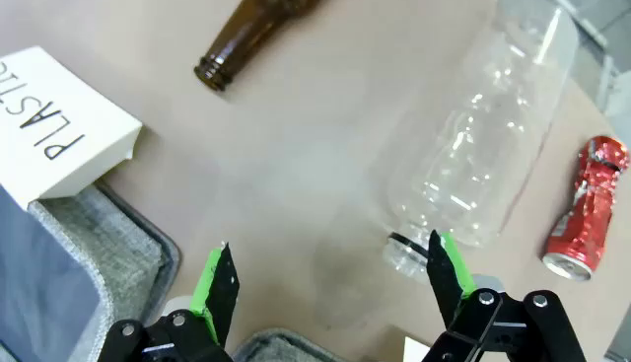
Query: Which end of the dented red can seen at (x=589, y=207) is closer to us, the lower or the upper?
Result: Lower.
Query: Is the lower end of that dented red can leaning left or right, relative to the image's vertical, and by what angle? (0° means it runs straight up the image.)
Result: Left by 15°.
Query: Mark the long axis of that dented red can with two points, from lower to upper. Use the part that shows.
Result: (x=566, y=278) and (x=606, y=135)
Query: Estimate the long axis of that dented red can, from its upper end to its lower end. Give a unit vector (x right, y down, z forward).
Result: x=-0.49, y=0.85, z=-0.16
